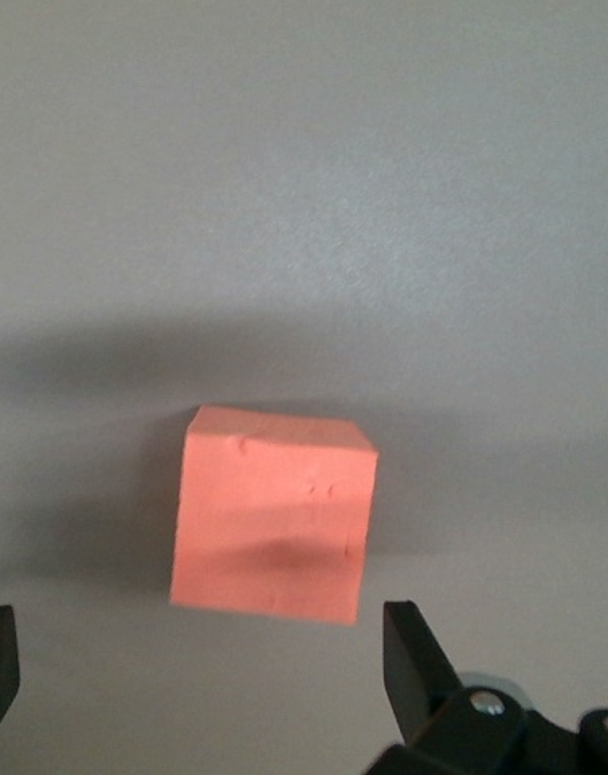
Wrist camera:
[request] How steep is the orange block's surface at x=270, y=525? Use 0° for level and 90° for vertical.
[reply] 3 deg
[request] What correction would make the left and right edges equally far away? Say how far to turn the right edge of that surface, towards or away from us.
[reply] turn it towards us by 1 deg
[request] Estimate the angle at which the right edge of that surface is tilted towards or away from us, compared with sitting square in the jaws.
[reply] towards us by 2 deg
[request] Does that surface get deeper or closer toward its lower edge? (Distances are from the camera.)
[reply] deeper
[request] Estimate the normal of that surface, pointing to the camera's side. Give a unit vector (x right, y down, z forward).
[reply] x=0.07, y=0.09, z=-0.99
